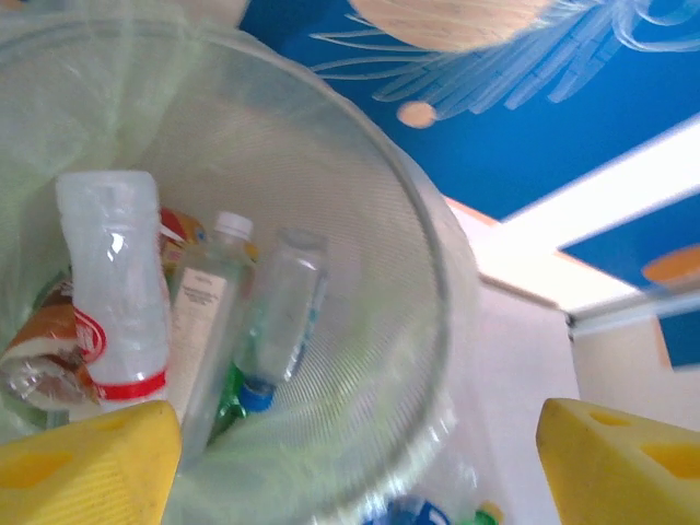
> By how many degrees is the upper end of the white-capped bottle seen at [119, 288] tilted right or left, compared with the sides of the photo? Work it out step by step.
Ends: upper [103, 171]; lower [136, 405]
Result: 8 degrees left
